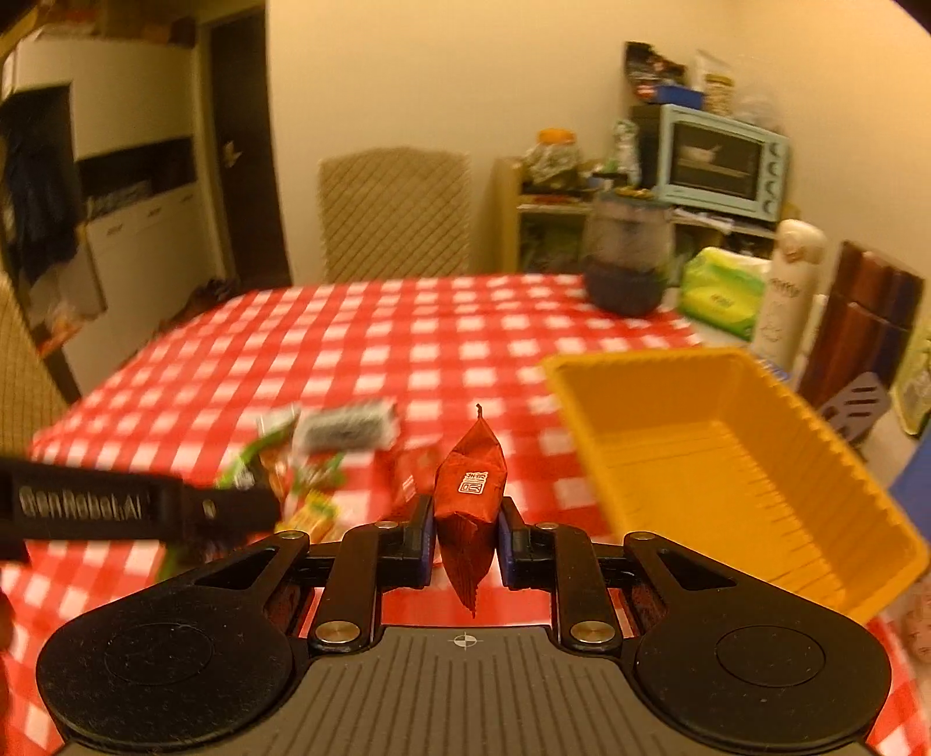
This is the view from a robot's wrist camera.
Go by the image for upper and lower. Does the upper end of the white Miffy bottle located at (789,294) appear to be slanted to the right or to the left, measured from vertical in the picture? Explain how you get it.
Ends: upper (802,221); lower (770,365)
Result: Right.
